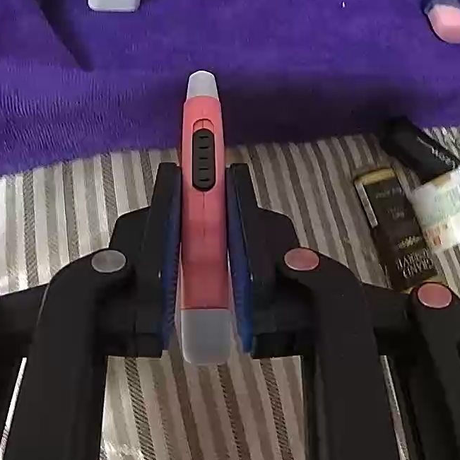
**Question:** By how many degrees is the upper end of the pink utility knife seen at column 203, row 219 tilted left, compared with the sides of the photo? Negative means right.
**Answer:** 1

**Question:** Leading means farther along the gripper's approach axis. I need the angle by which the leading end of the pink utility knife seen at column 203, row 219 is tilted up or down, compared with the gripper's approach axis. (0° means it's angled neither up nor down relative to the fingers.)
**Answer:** Up by 41°.

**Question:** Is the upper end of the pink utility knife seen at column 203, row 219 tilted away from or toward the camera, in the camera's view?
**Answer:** Away.

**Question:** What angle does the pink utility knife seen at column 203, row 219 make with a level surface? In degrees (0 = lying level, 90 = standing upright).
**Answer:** 5°.

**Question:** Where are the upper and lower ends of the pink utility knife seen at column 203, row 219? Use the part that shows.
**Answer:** column 201, row 71 and column 205, row 365

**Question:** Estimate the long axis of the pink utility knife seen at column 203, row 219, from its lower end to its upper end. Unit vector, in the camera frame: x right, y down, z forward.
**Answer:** x=-0.04, y=-0.98, z=0.21

